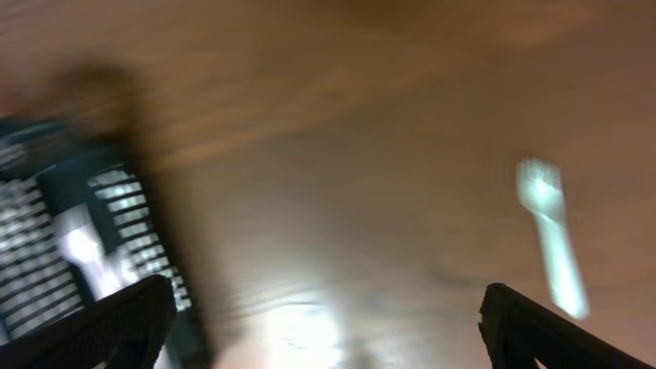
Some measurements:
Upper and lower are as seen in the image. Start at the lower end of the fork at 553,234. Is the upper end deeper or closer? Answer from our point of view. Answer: closer
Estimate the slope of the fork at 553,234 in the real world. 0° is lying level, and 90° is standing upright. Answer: 0 deg
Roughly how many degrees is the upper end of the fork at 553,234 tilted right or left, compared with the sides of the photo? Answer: left by 13 deg
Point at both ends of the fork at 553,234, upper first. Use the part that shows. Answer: 535,157 and 573,319
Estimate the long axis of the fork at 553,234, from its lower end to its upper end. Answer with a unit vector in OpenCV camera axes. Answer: x=-0.28, y=-0.96, z=-0.09
